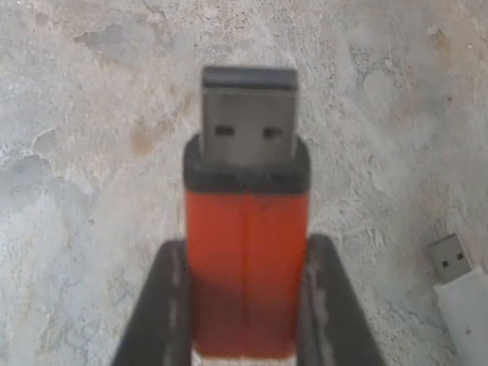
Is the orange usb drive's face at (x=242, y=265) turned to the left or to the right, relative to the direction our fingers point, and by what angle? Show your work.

Normal (right, down, forward): [-0.01, 0.56, -0.83]
Fingers: [0.00, -0.75, 0.66]
Result: 0 degrees

